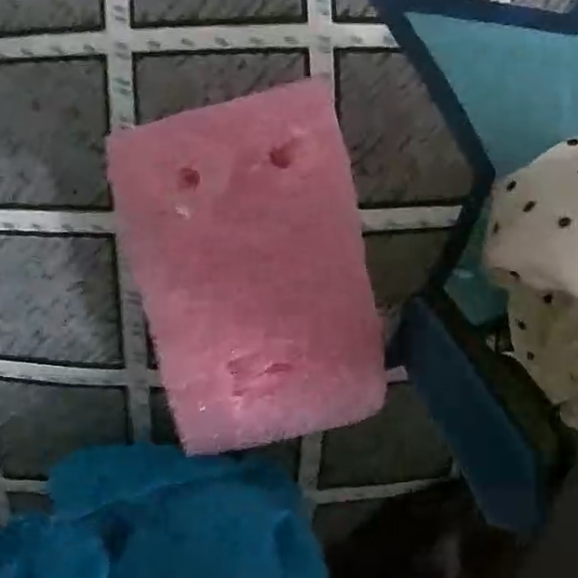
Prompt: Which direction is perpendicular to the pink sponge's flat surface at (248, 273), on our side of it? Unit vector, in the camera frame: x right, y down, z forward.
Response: (0.11, 0.34, -0.93)

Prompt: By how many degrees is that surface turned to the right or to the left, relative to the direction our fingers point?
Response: 7° left.

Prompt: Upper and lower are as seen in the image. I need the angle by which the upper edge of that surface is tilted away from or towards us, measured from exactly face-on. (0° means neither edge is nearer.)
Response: 18° towards.

